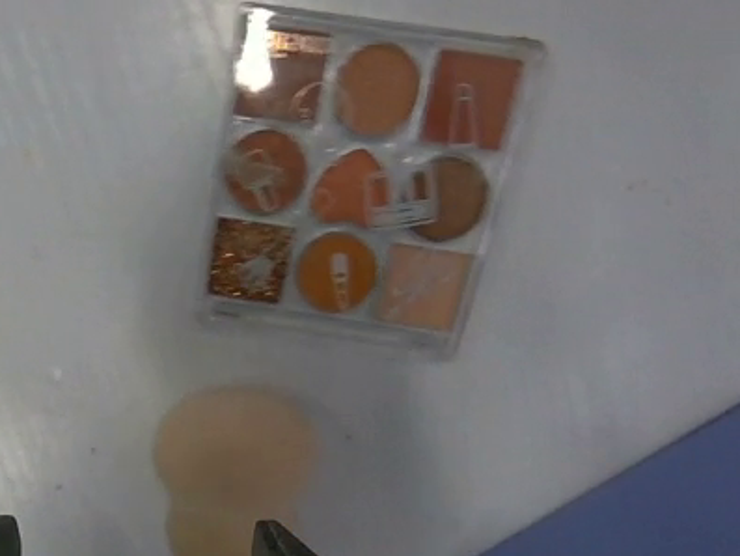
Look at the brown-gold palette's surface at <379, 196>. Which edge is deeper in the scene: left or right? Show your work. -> Normal (right, down, forward): x=0.13, y=0.13, z=-0.98
Result: Right.
